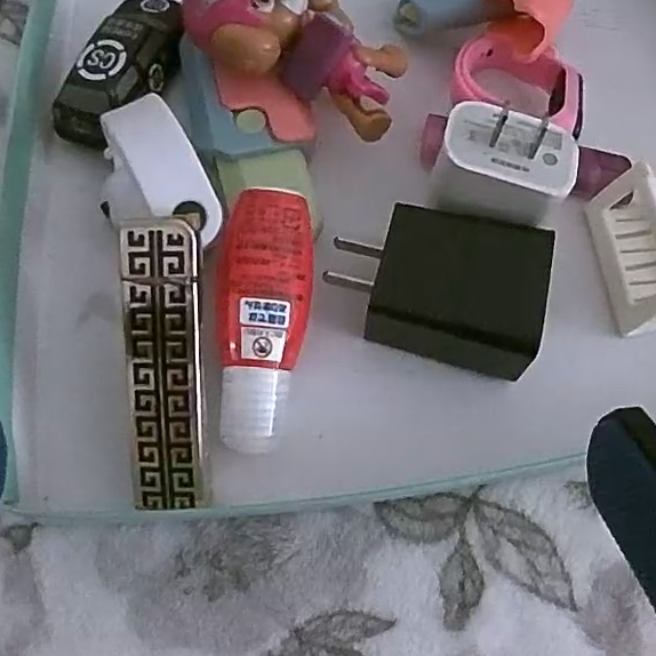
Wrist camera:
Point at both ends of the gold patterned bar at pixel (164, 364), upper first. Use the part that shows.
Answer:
(158, 218) and (173, 509)
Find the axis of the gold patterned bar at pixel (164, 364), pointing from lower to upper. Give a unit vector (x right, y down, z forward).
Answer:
[-0.02, -0.98, -0.18]
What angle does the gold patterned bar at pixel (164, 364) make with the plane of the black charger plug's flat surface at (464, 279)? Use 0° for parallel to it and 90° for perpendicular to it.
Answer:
31 degrees
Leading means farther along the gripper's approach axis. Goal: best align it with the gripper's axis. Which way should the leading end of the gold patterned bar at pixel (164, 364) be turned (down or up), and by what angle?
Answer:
Turn it 75 degrees down
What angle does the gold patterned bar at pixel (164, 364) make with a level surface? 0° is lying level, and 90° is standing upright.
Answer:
31 degrees
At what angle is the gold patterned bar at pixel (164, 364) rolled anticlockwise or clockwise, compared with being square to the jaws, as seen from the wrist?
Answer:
2 degrees anticlockwise
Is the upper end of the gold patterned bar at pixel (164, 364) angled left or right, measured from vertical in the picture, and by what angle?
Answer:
3 degrees left
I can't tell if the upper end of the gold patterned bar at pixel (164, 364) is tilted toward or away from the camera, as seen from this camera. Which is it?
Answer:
Toward
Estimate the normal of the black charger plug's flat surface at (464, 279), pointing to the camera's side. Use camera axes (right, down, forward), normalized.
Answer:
[-0.06, -0.35, -0.94]
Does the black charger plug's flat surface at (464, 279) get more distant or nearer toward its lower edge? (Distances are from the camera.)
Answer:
Nearer
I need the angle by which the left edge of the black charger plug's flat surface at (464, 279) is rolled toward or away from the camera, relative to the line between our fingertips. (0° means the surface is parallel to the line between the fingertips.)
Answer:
6 degrees away
